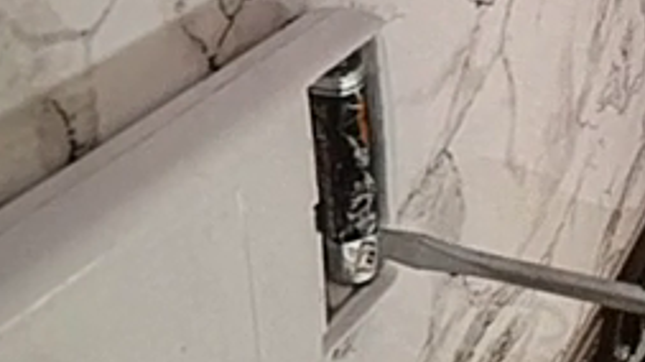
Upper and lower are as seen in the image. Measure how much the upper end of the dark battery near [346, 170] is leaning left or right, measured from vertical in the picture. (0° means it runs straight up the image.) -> Left by 5°.
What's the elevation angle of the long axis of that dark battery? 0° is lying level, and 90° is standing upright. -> 0°.
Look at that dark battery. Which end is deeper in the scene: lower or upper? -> Lower.
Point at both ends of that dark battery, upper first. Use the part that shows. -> [333, 56] and [354, 284]
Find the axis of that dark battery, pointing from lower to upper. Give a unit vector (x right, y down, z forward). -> x=-0.09, y=-0.85, z=-0.52
